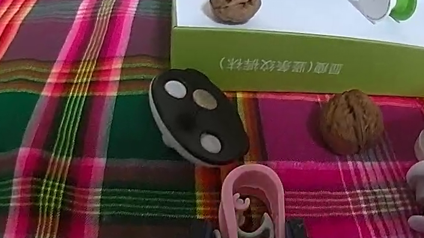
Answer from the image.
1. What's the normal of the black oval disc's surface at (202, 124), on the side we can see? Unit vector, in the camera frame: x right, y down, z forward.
x=0.37, y=-0.53, z=-0.76
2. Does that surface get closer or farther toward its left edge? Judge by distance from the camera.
Closer
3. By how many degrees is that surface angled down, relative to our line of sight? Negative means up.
-34
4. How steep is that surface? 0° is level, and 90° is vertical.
18°
